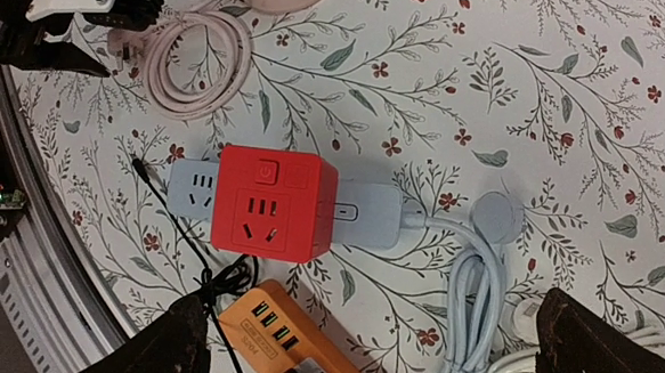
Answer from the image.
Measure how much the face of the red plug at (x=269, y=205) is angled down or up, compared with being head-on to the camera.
1 deg up
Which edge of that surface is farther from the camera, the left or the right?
left
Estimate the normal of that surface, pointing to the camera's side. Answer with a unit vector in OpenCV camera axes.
(-0.16, -0.07, -0.99)
